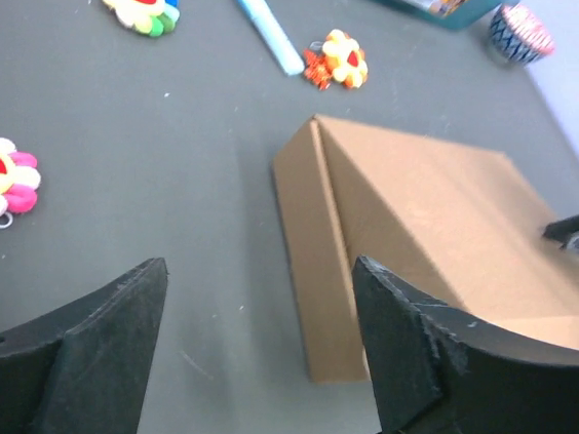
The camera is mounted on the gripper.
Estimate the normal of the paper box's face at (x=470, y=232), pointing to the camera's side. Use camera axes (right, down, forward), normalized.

[0.46, -0.68, -0.57]

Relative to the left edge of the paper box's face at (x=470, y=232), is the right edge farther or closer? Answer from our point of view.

farther

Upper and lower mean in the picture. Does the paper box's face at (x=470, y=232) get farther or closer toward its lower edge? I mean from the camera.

closer

